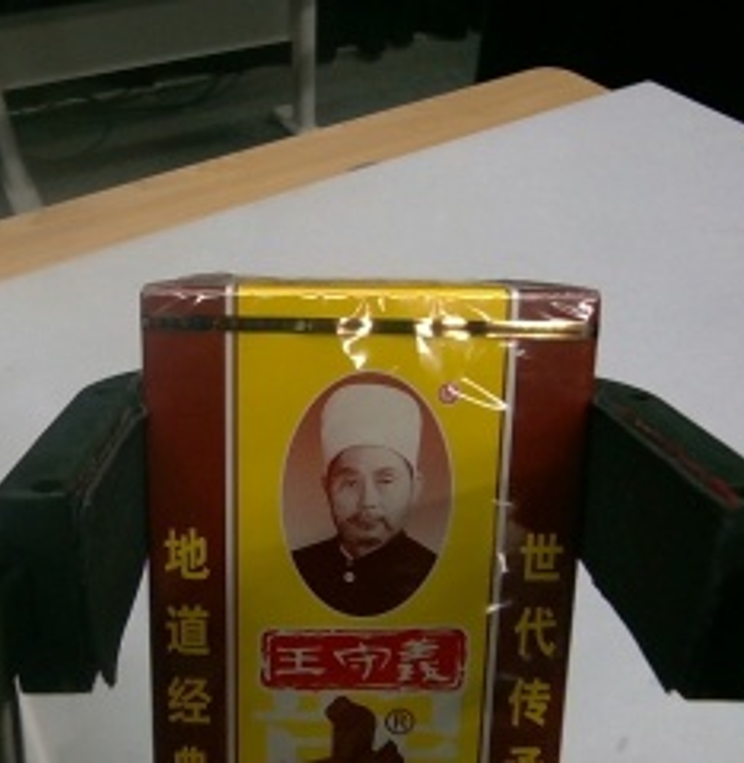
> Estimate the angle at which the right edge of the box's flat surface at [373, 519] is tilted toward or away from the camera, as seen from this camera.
Away by 6°
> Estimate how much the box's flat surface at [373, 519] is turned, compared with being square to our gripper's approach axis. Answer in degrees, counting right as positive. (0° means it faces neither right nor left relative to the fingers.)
0
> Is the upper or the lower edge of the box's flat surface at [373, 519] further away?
Lower
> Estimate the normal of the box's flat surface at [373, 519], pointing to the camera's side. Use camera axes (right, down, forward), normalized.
(0.11, 0.11, -0.99)
